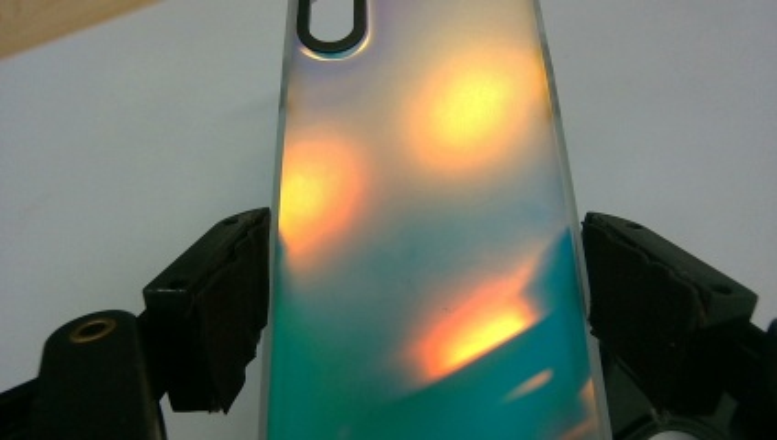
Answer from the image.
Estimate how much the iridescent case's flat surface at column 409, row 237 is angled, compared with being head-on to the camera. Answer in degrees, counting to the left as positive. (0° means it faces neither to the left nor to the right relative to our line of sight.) -4
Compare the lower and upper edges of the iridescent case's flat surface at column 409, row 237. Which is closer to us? lower
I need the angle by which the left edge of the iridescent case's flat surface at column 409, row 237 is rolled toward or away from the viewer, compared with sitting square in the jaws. 1° toward
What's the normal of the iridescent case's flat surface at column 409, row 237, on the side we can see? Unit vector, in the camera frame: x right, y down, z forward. (0.02, -0.25, -0.97)
